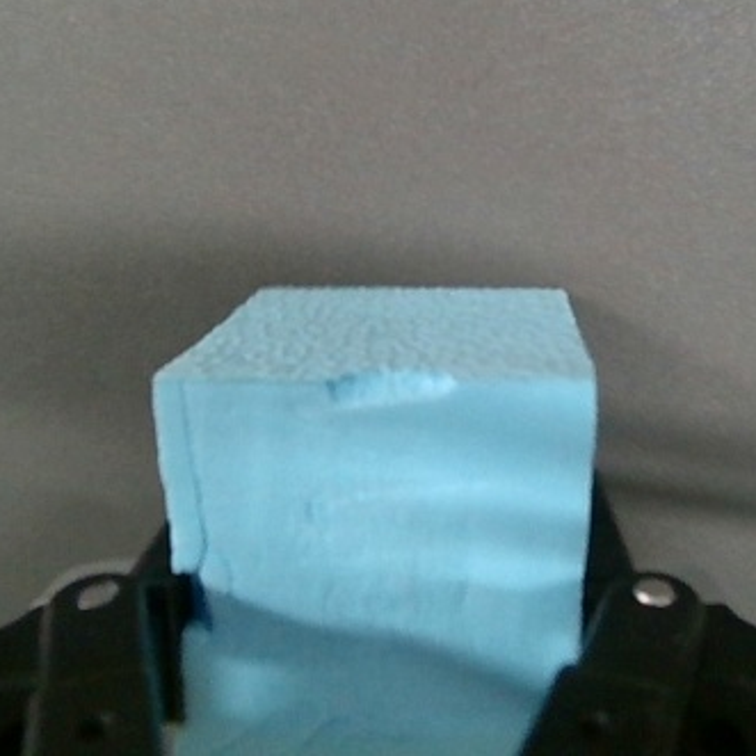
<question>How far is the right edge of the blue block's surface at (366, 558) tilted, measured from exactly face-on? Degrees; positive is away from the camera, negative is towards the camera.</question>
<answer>-6</answer>
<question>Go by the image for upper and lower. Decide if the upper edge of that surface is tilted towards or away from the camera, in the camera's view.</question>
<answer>Towards.</answer>
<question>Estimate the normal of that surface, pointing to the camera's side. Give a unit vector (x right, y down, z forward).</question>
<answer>(-0.09, 0.34, -0.94)</answer>
